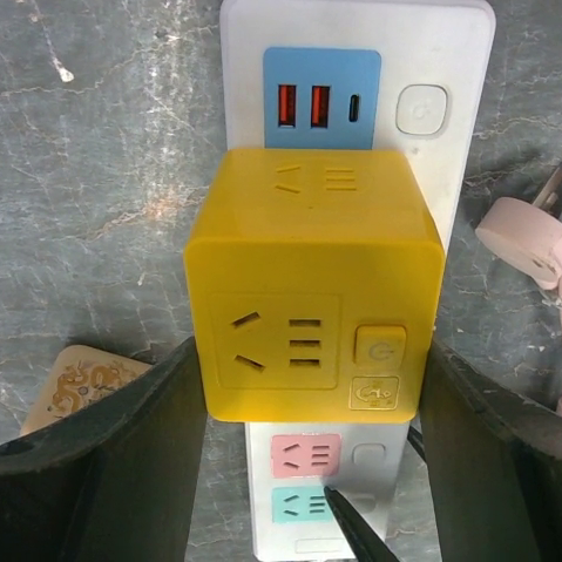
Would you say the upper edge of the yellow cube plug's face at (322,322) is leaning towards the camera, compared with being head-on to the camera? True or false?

True

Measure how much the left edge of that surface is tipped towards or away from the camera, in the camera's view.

0 degrees

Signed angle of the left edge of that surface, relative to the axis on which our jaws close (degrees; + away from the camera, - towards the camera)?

0

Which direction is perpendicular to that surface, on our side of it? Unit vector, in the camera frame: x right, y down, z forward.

[-0.07, 0.52, -0.85]

